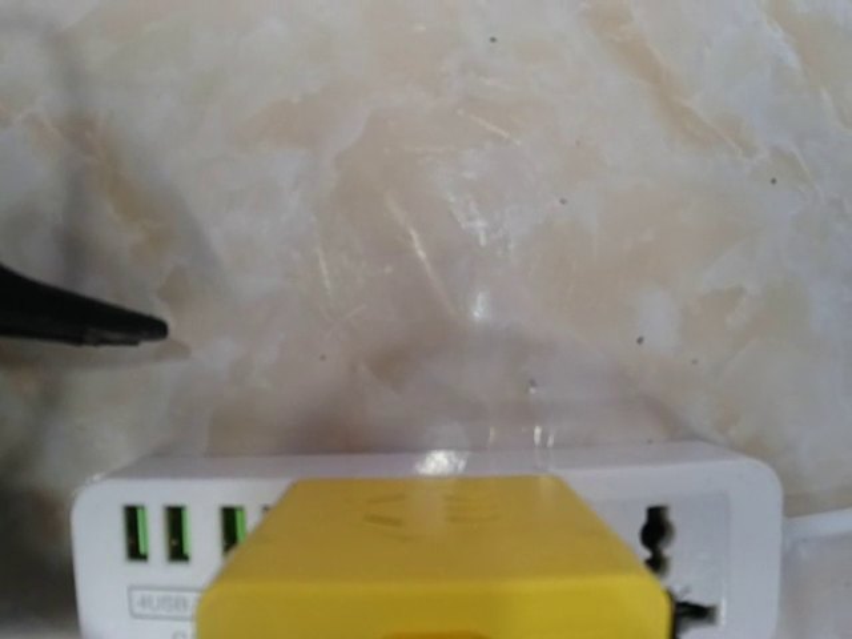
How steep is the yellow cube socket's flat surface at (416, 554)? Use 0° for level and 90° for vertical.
87°.
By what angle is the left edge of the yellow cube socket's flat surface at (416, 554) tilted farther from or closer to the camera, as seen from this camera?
Closer to the camera by 1°.
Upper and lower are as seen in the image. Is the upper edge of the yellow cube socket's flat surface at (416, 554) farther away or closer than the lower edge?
Farther away.
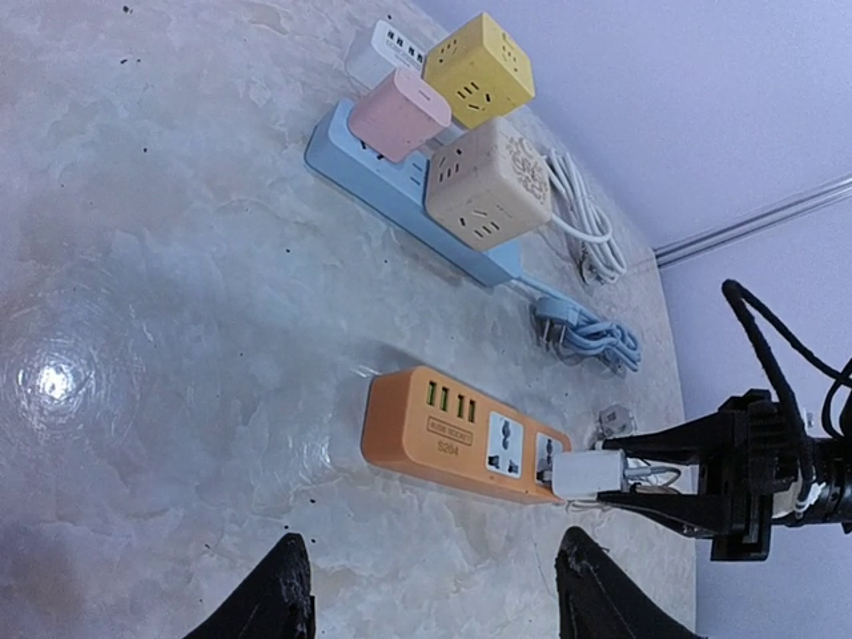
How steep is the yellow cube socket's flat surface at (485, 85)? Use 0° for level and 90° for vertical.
90°.
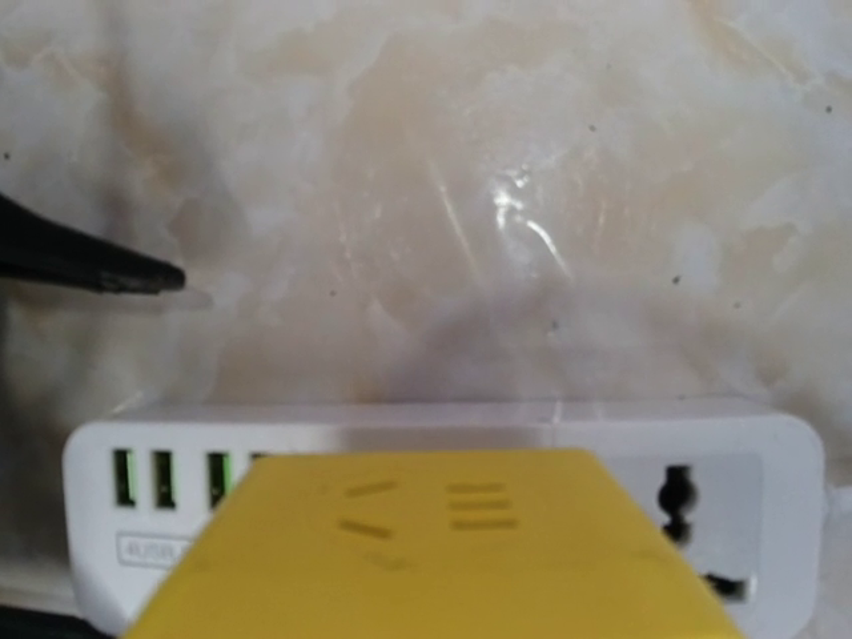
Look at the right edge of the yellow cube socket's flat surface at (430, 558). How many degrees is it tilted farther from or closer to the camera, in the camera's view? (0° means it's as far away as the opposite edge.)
Farther from the camera by 1°.
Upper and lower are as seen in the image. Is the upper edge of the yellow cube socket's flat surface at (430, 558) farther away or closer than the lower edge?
Farther away.
